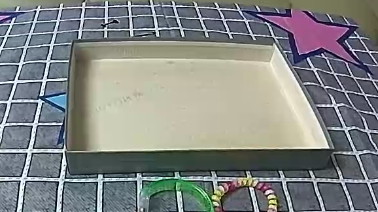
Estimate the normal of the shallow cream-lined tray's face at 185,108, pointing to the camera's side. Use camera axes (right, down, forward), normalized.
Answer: (0.14, -0.75, -0.64)
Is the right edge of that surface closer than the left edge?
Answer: no
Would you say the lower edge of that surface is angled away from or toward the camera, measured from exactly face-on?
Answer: toward
